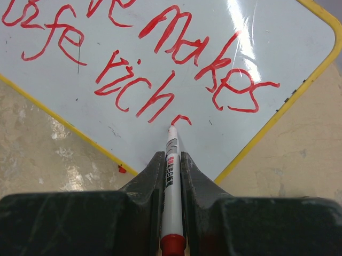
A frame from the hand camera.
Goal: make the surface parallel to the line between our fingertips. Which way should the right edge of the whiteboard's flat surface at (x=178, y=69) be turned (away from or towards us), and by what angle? Turn it away from us by 8°
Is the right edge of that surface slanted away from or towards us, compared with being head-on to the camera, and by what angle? Towards by 7°
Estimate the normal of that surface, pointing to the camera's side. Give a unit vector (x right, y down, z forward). (-0.16, 0.24, -0.96)
